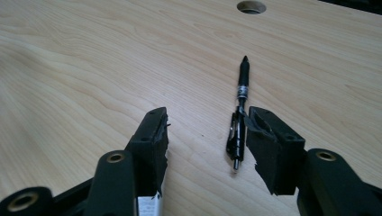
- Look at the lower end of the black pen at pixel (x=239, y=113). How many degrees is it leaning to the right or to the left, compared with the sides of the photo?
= 7 deg left
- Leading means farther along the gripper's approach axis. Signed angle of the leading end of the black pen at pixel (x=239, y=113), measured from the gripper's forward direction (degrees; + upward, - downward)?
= 38
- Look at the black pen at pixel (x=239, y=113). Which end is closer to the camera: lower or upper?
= lower
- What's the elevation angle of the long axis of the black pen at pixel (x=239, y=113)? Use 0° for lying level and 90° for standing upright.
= 2 deg
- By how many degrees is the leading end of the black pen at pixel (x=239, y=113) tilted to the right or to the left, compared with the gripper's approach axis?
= 17 deg right
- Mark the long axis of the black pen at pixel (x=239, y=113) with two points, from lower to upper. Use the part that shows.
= (x=232, y=171) and (x=246, y=56)
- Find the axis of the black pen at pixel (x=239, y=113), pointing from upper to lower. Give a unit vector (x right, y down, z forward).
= x=-0.24, y=0.80, z=-0.55
